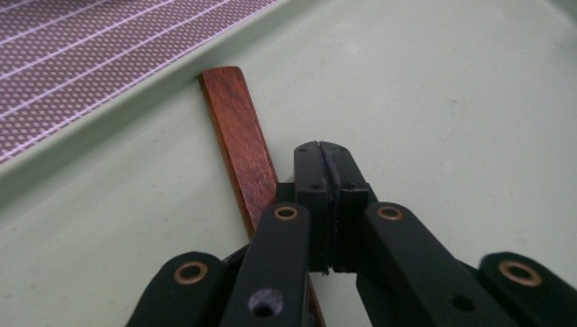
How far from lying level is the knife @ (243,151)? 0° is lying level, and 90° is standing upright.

1 deg

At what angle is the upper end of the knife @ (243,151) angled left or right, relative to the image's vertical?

Left by 16 deg

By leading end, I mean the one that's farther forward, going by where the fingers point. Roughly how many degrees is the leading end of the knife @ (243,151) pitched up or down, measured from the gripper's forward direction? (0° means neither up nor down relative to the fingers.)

Up by 55 deg

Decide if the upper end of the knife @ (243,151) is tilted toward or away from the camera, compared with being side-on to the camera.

Away from the camera

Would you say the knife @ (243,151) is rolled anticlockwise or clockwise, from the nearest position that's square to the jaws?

Anticlockwise

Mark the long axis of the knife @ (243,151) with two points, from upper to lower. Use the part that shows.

(219,67) and (266,231)

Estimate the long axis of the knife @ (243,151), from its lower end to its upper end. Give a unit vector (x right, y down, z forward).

[-0.30, -0.91, 0.28]

